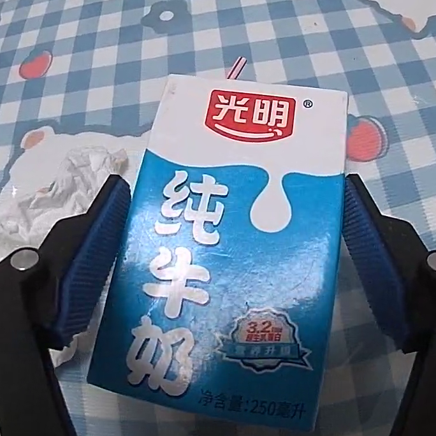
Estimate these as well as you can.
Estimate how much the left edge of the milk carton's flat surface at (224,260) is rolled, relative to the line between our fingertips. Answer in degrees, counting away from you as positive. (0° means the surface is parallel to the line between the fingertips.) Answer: 3
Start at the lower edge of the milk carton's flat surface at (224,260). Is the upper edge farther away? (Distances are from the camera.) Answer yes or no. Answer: yes
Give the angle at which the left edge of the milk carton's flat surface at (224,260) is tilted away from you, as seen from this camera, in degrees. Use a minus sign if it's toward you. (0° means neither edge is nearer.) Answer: 5
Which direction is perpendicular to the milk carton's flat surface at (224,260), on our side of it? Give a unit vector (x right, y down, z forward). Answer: x=-0.10, y=-0.29, z=-0.95
